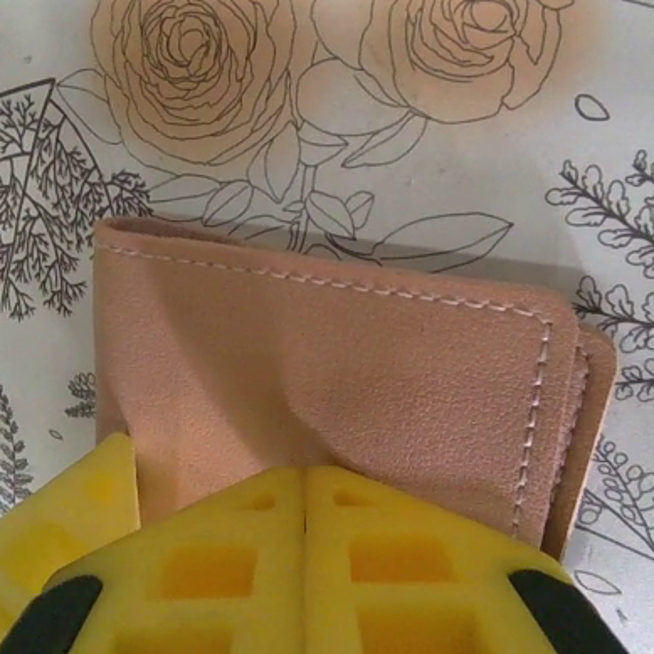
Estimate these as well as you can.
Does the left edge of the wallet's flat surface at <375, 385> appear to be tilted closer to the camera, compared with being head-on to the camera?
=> Nope.
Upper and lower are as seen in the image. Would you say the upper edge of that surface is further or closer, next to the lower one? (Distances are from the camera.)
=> Closer.
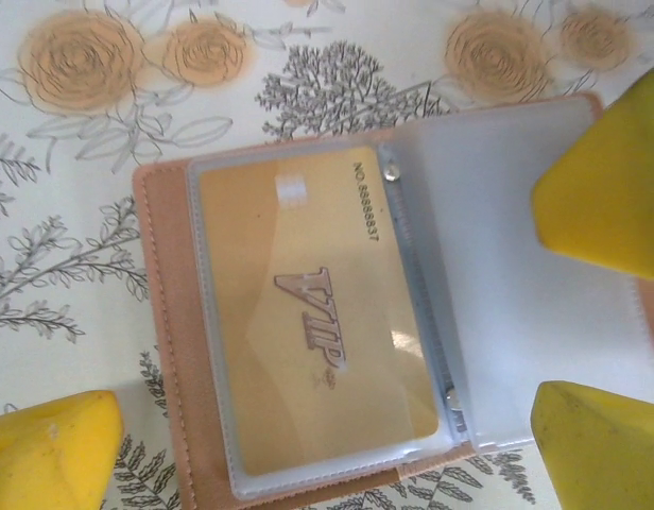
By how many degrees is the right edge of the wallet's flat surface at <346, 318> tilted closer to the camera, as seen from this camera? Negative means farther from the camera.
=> -6
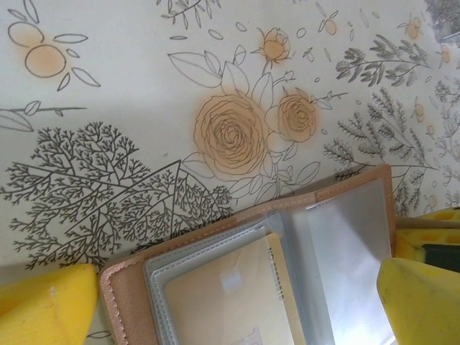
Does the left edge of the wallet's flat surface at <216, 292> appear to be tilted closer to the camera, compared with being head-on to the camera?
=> Yep.
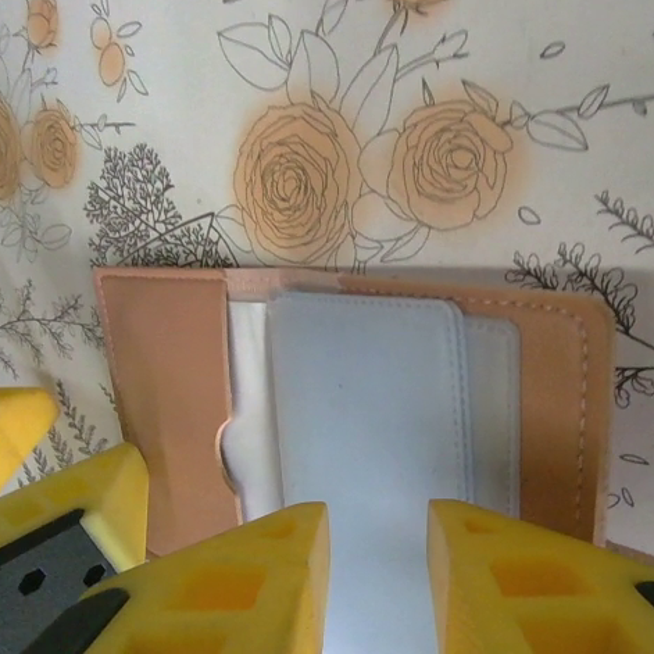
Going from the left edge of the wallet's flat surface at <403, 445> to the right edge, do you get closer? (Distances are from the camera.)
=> Yep.
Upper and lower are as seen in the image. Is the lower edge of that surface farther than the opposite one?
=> Yep.
